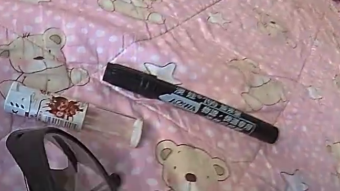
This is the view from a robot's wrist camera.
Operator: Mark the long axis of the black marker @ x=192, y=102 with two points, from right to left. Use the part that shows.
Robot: x=277, y=138 and x=104, y=70
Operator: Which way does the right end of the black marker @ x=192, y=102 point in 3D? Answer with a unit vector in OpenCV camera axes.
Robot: (0.92, 0.33, 0.22)
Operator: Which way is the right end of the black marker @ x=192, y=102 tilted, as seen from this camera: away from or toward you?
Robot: Away from me.
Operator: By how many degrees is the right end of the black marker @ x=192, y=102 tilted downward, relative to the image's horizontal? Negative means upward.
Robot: 21
